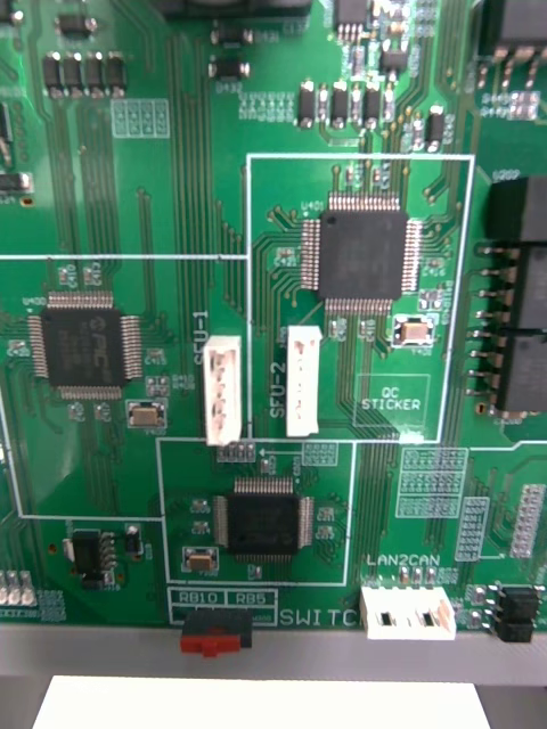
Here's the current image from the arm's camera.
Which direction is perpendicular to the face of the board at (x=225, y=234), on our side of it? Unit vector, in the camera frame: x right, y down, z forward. [-0.01, 0.29, -0.96]
